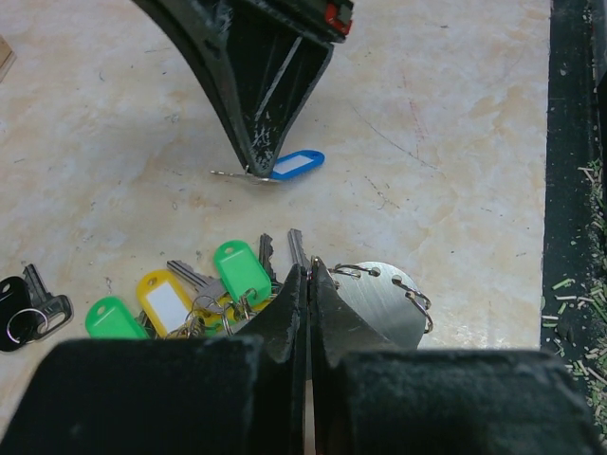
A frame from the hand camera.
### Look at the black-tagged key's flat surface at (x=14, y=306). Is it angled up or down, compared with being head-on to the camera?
up

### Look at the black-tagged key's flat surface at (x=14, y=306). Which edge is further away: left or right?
left

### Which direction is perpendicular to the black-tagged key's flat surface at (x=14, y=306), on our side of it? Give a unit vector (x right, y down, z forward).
x=-0.11, y=-0.59, z=-0.80

